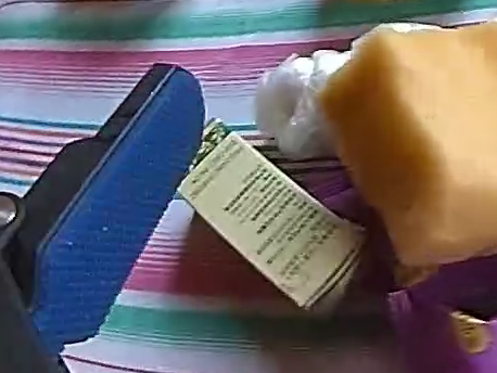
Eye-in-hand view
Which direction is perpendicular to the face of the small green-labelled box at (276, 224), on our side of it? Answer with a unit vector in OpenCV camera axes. [-0.40, -0.33, -0.85]
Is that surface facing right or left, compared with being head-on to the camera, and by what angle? left by 23 degrees
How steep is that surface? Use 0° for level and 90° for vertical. 1 degree
